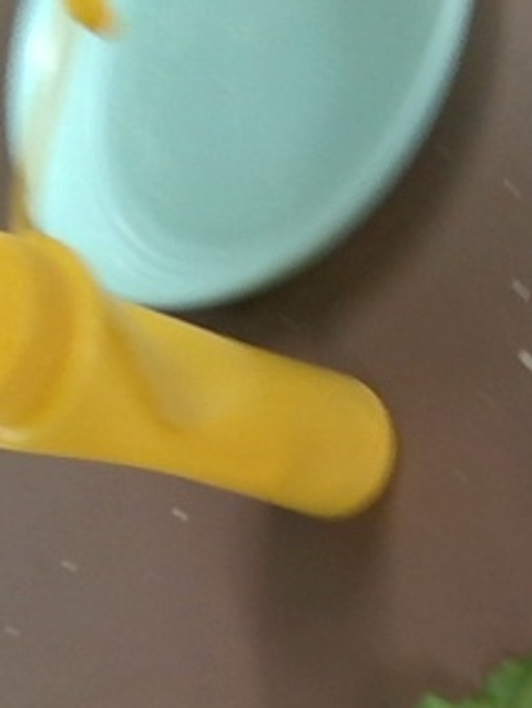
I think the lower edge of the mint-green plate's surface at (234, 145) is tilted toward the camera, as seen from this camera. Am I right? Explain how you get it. Normal (right, down, forward): [-0.60, -0.28, -0.75]
Result: Yep
